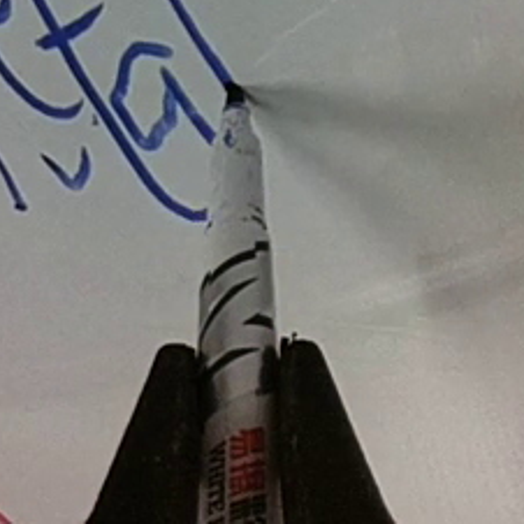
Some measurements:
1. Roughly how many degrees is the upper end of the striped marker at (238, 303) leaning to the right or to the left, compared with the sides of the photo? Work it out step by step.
Ends: upper (239, 84); lower (237, 523)
Result: 0°
